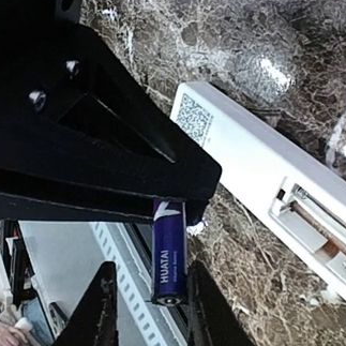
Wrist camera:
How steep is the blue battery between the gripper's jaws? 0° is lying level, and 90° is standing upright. 29 deg
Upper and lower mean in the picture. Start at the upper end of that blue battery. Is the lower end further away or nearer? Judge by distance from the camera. Nearer
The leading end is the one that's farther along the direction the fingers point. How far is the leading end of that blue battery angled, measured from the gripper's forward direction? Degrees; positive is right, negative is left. 2
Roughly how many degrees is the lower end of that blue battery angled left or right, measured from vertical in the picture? 0 deg
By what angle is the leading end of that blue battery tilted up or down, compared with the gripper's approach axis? 10 deg up
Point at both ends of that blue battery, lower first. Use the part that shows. <169, 305> and <169, 200>
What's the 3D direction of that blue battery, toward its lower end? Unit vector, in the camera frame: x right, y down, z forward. x=0.02, y=0.74, z=-0.67
